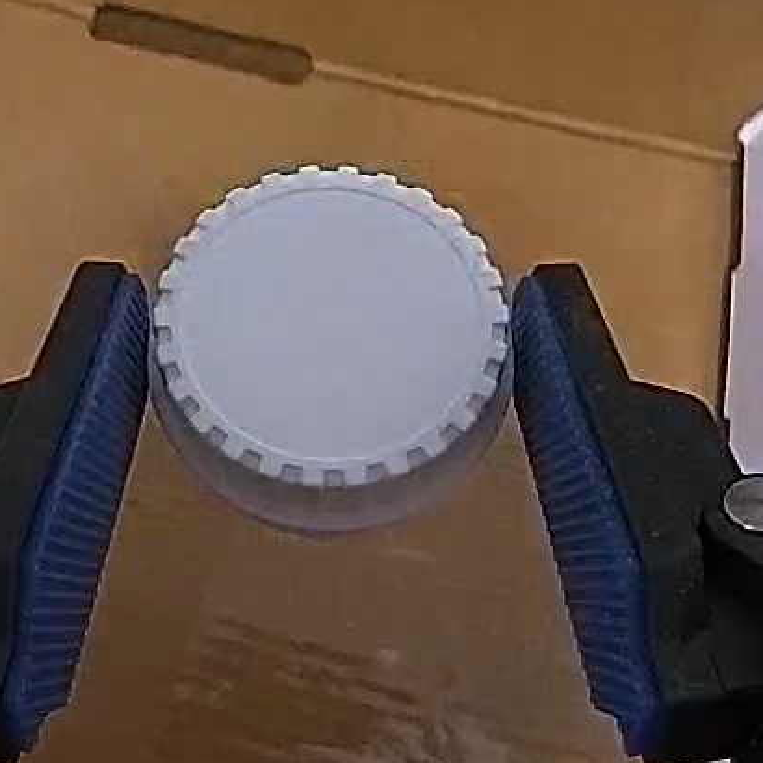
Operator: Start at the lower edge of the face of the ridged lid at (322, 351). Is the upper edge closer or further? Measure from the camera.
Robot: further
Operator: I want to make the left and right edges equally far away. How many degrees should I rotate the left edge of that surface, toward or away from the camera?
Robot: 0 degrees
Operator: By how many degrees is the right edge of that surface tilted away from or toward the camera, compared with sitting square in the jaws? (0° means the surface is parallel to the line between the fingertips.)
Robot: 0 degrees
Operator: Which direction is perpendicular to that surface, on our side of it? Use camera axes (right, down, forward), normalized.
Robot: x=0.04, y=-0.32, z=-0.95
